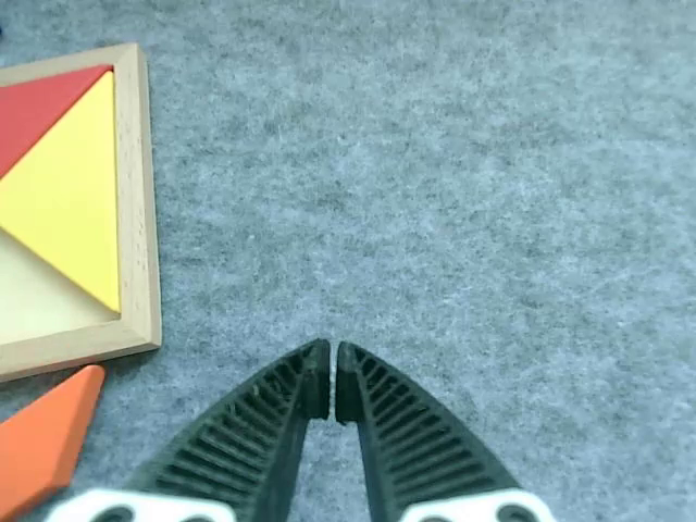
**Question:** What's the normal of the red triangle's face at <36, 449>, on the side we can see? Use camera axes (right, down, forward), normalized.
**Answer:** (-0.04, -0.34, -0.94)

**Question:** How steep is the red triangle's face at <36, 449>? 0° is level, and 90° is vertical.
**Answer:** 3°

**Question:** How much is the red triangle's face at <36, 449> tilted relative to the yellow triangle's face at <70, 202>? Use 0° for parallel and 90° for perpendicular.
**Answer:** 1°

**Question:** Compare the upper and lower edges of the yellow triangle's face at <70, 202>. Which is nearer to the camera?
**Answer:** the lower edge

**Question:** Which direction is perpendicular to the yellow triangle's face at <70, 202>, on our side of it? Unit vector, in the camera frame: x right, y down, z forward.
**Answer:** (-0.06, -0.35, -0.94)

